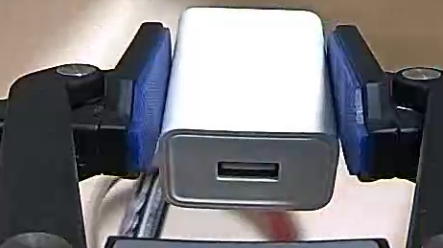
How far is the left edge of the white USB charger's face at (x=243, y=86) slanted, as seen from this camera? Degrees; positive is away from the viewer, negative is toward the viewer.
-1
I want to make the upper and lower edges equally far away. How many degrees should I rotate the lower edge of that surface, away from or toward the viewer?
Turn it 40 degrees away from the viewer
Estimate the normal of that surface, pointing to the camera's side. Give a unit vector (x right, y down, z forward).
[0.00, -0.61, -0.80]
